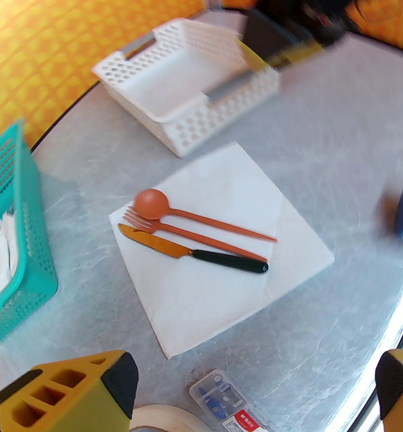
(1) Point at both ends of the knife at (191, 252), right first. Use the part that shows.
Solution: (268, 270) and (116, 231)
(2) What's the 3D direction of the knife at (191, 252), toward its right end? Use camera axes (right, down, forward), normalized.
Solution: x=0.90, y=0.18, z=-0.41
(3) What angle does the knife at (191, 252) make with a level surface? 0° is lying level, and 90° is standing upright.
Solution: 2 degrees
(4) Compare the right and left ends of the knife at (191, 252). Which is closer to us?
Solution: right
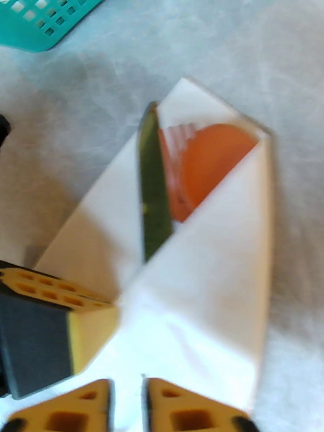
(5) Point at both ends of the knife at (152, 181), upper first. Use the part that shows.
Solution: (146, 102) and (157, 262)
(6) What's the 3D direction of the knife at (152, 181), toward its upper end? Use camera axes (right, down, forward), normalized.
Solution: x=-0.06, y=-1.00, z=0.07
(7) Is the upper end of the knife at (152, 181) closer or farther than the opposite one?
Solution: farther
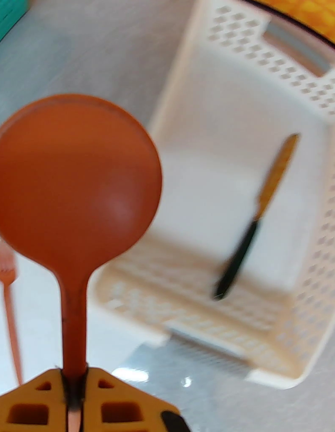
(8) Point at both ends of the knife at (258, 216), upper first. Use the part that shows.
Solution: (290, 129) and (214, 299)
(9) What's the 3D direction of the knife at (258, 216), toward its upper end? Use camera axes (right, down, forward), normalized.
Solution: x=0.50, y=-0.86, z=0.12
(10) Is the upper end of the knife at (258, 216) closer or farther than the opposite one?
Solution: farther
